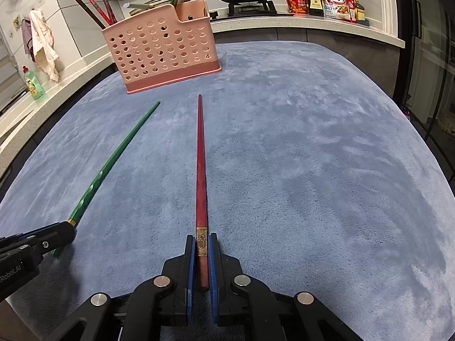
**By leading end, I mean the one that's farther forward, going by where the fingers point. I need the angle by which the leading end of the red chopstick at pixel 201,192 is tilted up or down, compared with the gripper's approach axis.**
36° up

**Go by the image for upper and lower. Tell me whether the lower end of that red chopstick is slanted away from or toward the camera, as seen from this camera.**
toward the camera

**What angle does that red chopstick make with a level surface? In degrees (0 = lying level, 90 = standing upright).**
1°

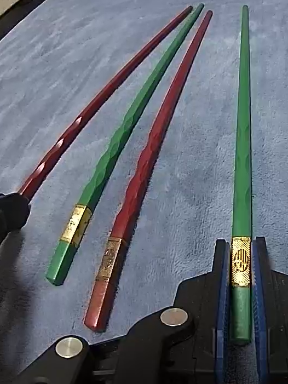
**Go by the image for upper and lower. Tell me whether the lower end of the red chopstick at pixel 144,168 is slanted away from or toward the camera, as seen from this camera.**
toward the camera

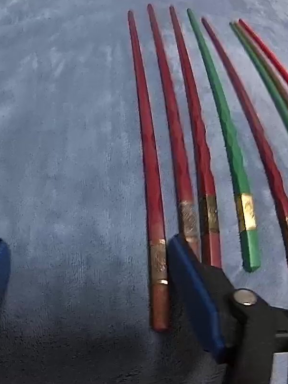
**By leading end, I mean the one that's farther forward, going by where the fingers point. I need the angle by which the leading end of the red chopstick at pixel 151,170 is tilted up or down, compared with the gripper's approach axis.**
42° up

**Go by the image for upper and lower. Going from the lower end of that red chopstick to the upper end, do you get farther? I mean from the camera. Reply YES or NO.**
YES

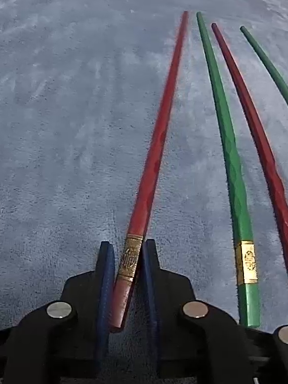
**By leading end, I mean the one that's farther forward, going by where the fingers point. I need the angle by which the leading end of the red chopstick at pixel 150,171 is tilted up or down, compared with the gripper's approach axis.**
41° up

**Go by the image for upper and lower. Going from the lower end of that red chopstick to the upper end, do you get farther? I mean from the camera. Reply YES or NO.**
YES

